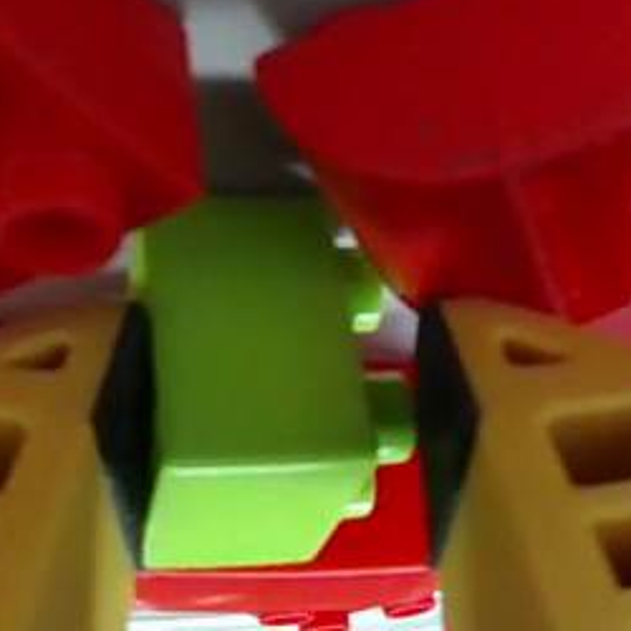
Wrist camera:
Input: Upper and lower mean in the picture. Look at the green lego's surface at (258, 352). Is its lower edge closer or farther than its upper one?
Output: closer
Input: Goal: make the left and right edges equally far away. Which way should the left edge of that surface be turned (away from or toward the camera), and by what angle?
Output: turn it away from the camera by 7°
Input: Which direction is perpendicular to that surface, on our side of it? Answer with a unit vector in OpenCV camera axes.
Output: (0.14, -0.52, -0.85)
